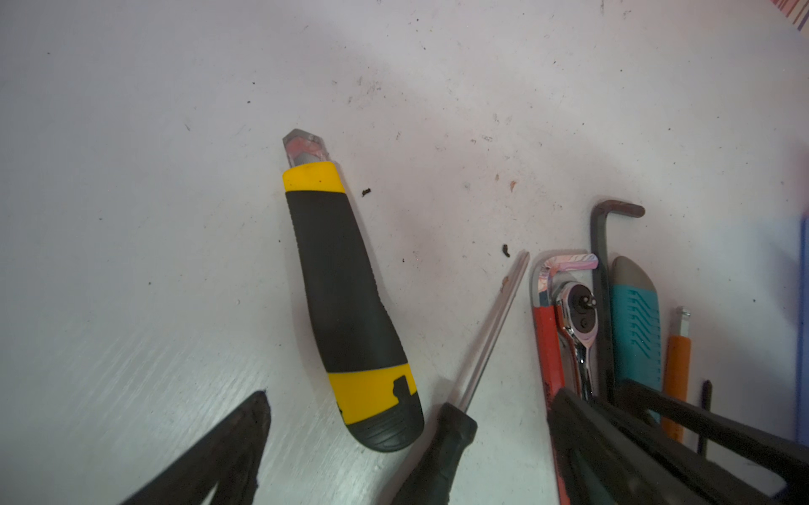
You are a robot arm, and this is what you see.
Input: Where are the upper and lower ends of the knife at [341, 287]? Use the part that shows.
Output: [297, 129] and [388, 456]
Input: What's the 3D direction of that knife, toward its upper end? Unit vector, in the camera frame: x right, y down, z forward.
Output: x=-0.31, y=-0.94, z=0.13
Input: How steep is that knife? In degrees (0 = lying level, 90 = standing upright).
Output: 3°
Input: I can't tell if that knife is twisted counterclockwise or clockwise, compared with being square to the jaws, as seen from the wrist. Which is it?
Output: counterclockwise
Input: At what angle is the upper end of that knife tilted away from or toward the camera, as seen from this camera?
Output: 6° away from the camera
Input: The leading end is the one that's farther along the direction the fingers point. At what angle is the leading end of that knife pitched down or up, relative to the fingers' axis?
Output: 55° up
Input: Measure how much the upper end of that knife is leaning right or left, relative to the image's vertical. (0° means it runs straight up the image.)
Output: 16° left
